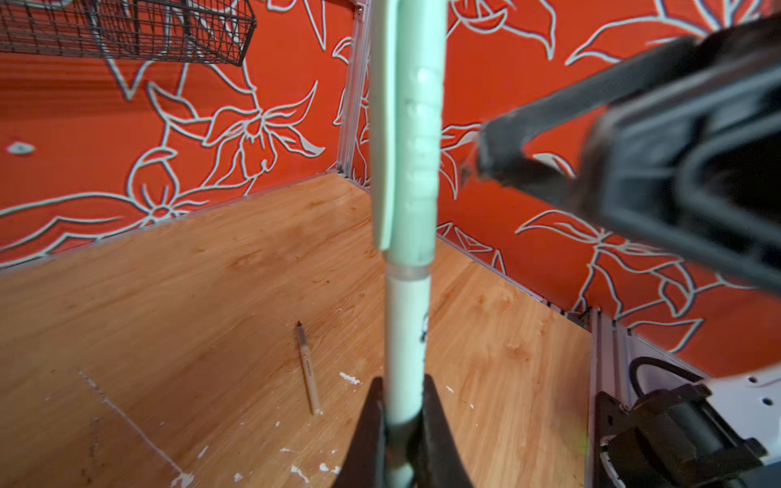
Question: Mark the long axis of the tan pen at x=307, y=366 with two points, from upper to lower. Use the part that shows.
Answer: x=298, y=321 and x=317, y=416

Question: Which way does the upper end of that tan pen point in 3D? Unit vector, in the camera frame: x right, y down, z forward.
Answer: (-0.39, -0.63, 0.67)

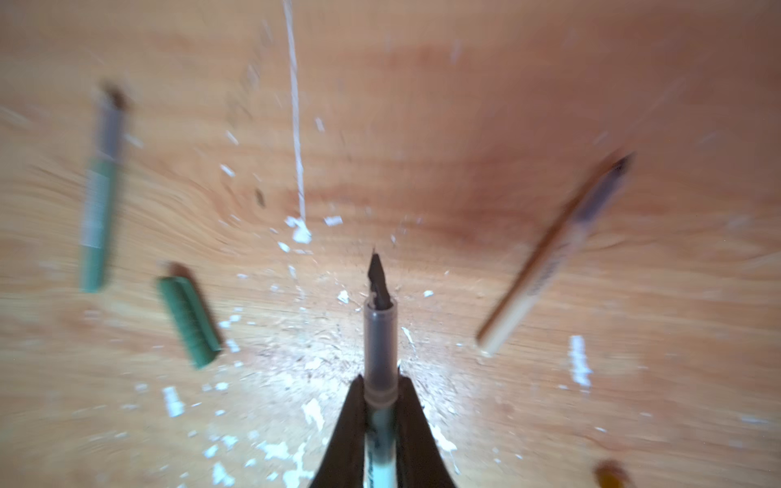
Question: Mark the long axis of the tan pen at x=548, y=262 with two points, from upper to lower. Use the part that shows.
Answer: x=630, y=153 and x=480, y=351

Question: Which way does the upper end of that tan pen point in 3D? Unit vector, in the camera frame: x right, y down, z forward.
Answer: (0.59, -0.80, -0.11)

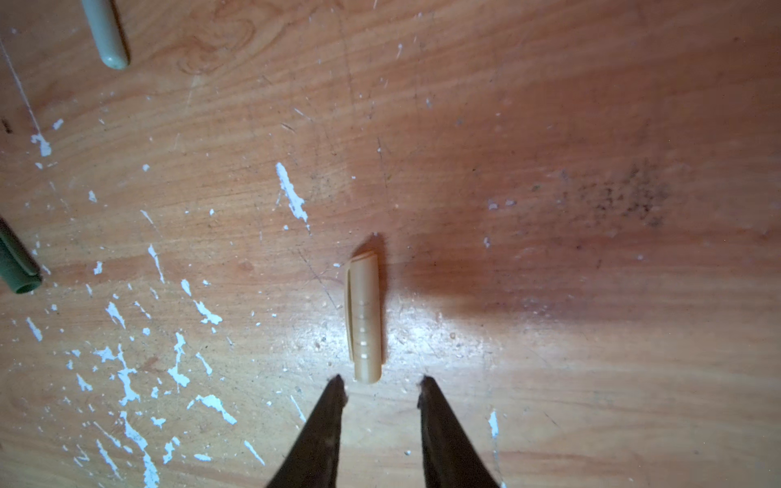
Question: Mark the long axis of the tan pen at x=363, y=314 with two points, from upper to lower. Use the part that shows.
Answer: x=359, y=252 and x=367, y=383

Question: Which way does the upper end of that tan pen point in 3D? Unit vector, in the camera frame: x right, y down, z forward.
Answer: (-0.05, -0.99, -0.16)

